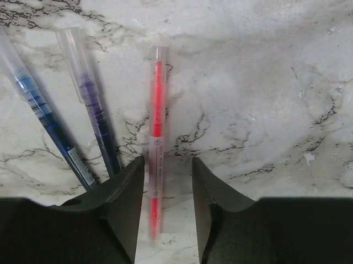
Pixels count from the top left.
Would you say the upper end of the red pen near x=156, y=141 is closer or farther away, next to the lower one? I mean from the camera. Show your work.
Ends: upper x=159, y=46; lower x=154, y=239
Axis, lower to upper (right, down, forward): [0.06, -0.93, -0.36]
Result: Closer
